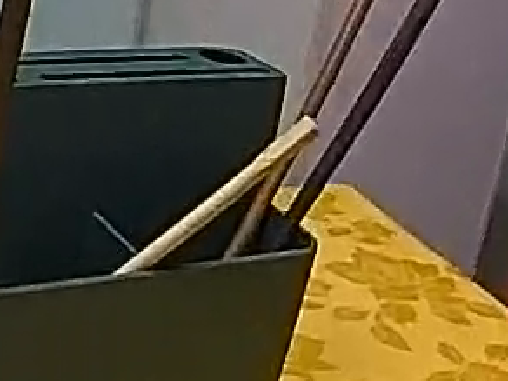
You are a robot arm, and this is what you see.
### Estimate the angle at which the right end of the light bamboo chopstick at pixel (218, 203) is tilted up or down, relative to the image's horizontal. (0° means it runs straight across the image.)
Up by 38 degrees

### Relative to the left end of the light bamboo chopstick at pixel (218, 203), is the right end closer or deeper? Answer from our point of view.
Closer

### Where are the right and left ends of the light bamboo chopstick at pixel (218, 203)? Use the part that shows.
(316, 124) and (117, 281)

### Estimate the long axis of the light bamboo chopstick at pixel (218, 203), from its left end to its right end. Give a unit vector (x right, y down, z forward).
x=0.79, y=-0.60, z=-0.14

